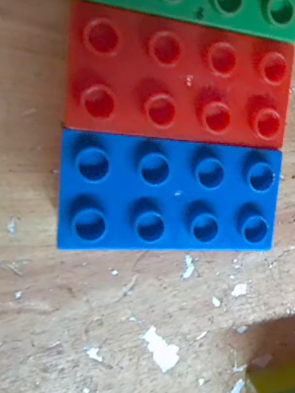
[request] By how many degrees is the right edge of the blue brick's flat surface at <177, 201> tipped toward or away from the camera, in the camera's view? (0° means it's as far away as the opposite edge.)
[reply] 11 degrees away.
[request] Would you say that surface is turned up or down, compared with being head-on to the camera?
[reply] Down.
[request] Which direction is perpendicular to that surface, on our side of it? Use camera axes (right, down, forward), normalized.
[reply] (0.14, 0.21, -0.97)
